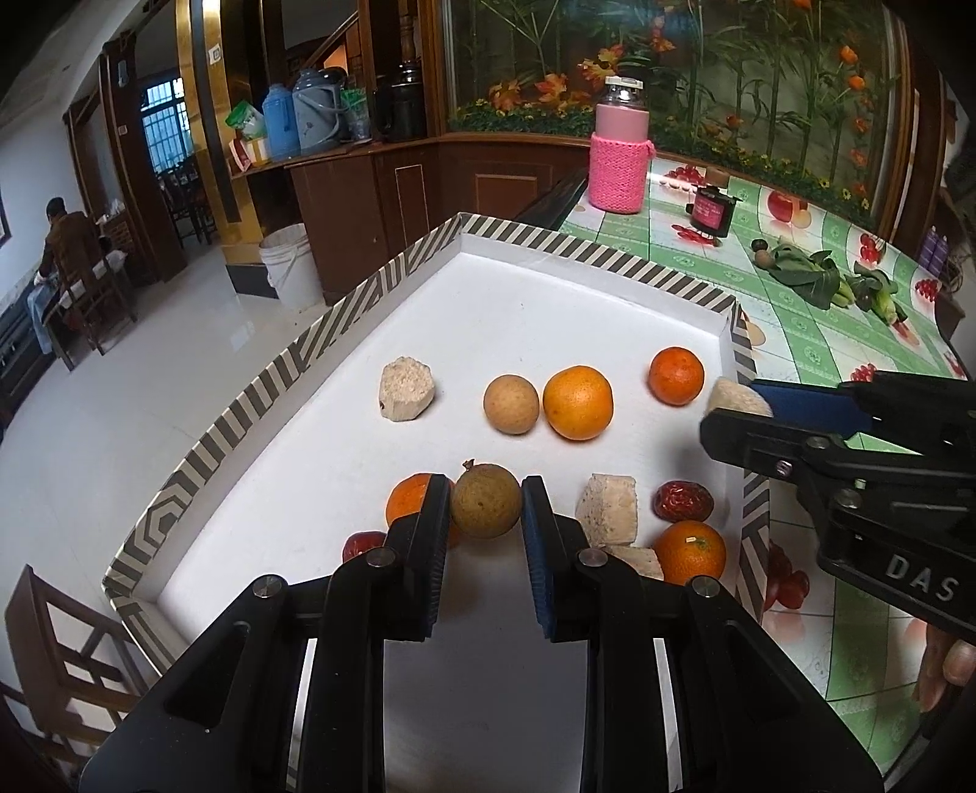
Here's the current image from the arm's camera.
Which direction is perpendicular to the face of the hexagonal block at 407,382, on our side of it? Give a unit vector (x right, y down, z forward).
x=0.32, y=-0.45, z=-0.84
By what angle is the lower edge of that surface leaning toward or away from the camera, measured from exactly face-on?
29° toward the camera
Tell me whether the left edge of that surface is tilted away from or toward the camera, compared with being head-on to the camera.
toward the camera
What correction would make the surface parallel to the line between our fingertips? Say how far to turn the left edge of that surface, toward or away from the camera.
turn it 17° away from the camera
